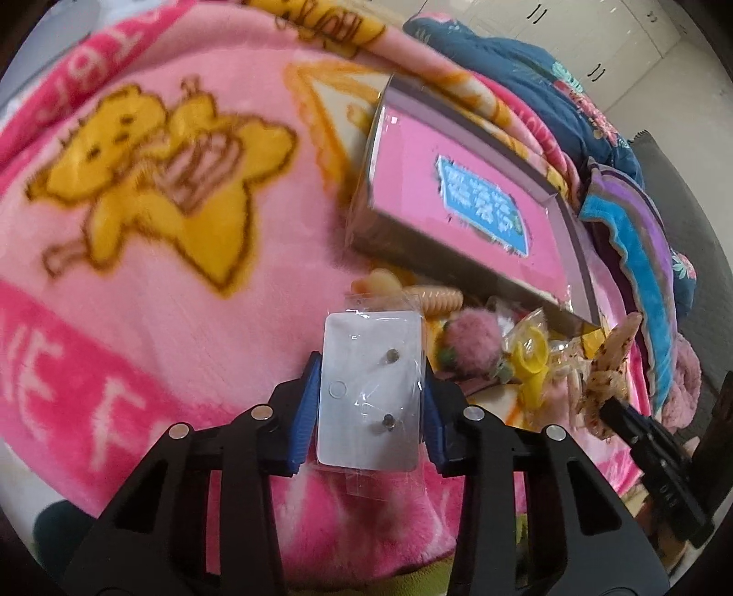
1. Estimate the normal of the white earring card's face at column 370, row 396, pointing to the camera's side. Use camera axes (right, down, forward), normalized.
[-0.25, -0.32, -0.91]
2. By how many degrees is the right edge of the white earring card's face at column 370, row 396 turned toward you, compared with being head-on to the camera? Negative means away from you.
13
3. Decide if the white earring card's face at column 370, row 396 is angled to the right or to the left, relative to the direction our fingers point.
left
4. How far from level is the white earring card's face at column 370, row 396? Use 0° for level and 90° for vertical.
39°
